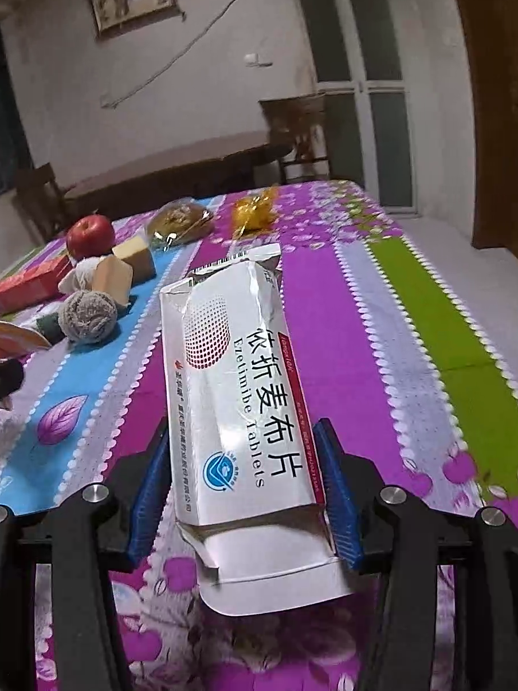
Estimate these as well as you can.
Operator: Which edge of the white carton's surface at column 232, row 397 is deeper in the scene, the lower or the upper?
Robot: The upper edge.
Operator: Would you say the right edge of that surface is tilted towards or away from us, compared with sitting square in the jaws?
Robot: Towards us.
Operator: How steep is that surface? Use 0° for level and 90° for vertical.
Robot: 21 degrees.
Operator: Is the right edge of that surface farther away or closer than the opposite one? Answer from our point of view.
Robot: Closer.
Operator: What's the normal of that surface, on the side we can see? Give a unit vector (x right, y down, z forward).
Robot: (-0.35, -0.50, -0.79)
